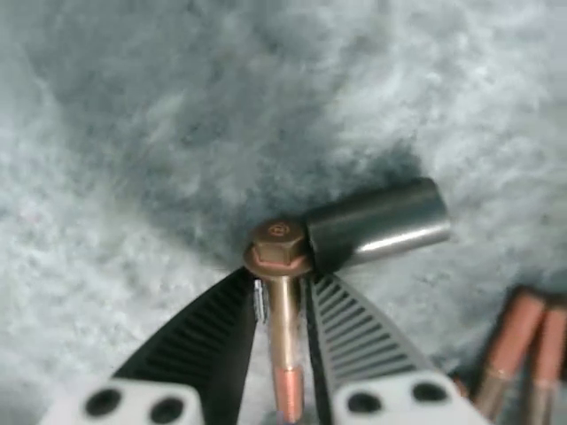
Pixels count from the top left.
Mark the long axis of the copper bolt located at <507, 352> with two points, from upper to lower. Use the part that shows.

<532, 292> and <481, 414>

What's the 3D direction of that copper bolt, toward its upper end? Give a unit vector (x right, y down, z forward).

[0.17, -0.94, -0.31]

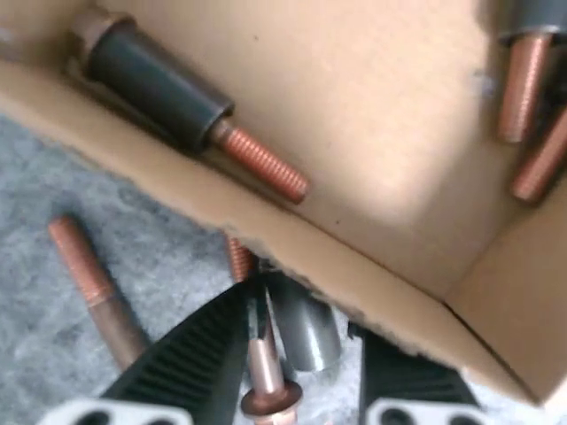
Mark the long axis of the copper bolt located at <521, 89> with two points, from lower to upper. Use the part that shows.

<510, 142> and <533, 32>

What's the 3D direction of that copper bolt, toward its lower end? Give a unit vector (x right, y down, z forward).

[-0.07, 0.96, 0.27]

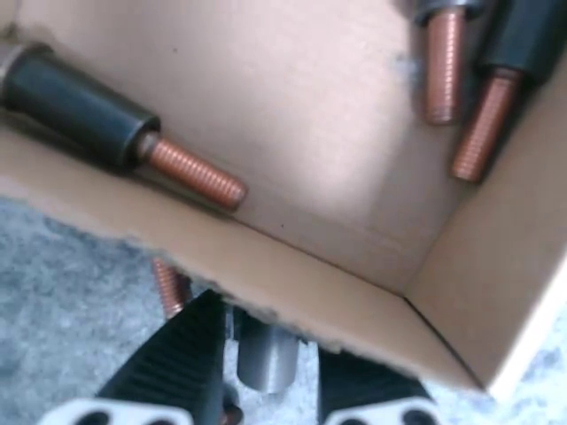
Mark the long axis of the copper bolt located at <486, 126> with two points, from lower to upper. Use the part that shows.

<463, 179> and <510, 69>

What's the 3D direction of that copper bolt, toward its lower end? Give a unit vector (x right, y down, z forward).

[-0.31, 0.93, 0.21]

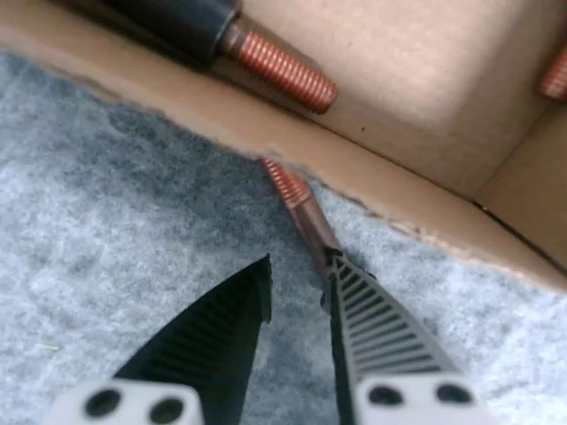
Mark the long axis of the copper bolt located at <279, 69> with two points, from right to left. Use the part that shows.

<331, 103> and <224, 32>

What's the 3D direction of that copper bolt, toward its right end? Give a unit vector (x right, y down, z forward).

[0.84, 0.45, 0.29]

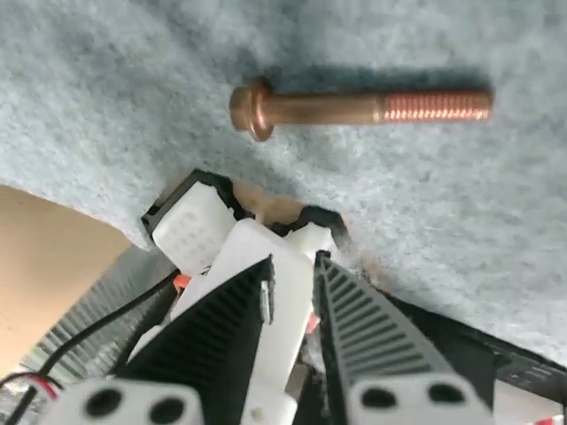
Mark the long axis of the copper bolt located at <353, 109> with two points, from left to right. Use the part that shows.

<230, 111> and <491, 106>

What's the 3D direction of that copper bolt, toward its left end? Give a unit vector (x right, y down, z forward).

[-0.91, -0.08, 0.40]

